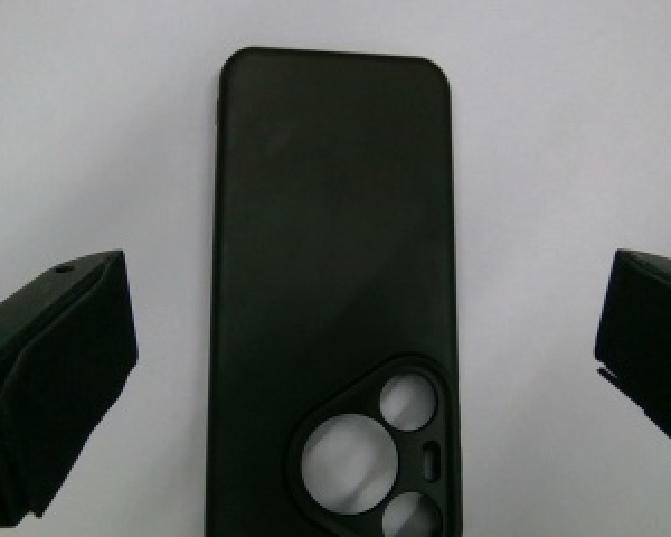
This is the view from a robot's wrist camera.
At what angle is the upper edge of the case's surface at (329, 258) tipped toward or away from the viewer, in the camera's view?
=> 8 degrees away from the viewer
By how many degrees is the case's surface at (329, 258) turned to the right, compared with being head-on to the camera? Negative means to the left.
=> 6
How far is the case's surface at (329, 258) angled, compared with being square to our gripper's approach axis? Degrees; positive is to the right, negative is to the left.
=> 8
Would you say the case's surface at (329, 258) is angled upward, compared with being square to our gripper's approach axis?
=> Yes
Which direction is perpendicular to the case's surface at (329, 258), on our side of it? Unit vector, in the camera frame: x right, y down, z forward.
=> (0.12, -0.13, -0.98)
